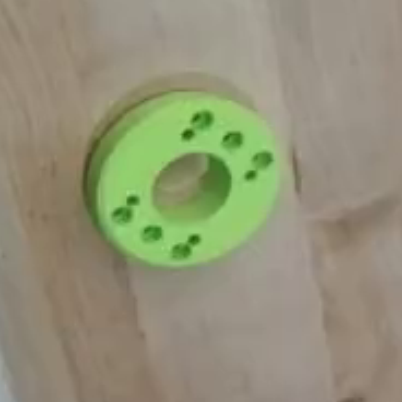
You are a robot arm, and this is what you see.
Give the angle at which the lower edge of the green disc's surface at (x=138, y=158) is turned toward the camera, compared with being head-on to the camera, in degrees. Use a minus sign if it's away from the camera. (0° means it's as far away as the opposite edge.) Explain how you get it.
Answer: Normal (right, down, forward): [0.44, 0.38, -0.81]
Result: -21
